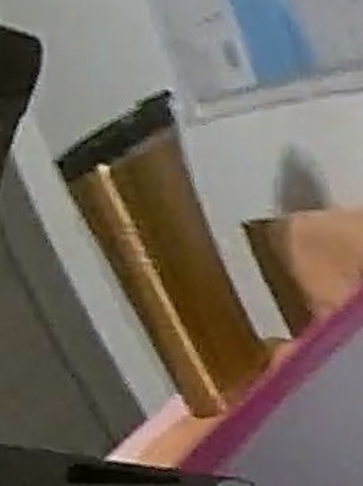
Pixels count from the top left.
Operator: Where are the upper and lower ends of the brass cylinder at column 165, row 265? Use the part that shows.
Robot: column 110, row 121 and column 231, row 405
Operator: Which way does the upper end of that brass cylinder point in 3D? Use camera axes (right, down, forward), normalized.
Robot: [-0.41, -0.86, -0.30]
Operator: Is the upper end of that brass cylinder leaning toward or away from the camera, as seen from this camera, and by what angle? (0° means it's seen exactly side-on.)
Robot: 18 degrees toward
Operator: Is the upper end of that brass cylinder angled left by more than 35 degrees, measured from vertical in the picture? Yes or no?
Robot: no
